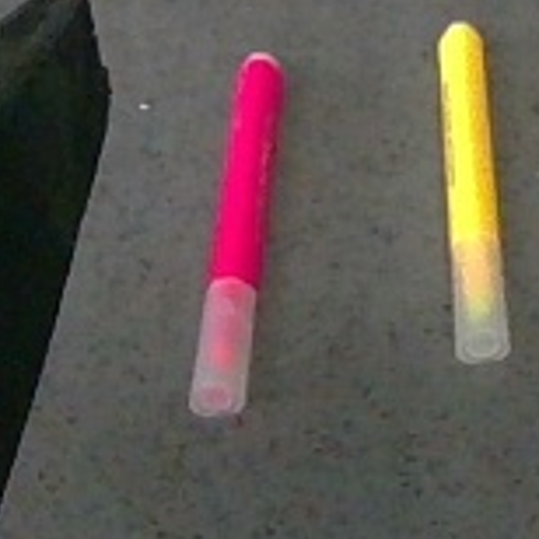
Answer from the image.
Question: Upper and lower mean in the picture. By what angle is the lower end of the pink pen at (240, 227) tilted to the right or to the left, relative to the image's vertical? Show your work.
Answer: Ends: lower (215, 415); upper (264, 53)
Result: To the left by 8°

